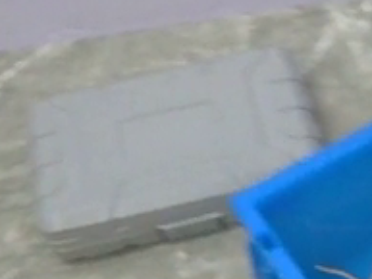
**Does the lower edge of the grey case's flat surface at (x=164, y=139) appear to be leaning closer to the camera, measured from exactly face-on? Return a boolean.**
true

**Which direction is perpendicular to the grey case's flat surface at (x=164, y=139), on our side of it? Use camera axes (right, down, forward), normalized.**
(-0.18, -0.61, -0.77)

